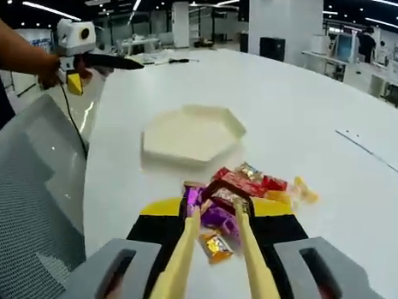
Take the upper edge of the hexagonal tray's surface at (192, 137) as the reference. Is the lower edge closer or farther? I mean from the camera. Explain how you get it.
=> Normal (right, down, forward): x=-0.06, y=-0.79, z=-0.61
Result: closer
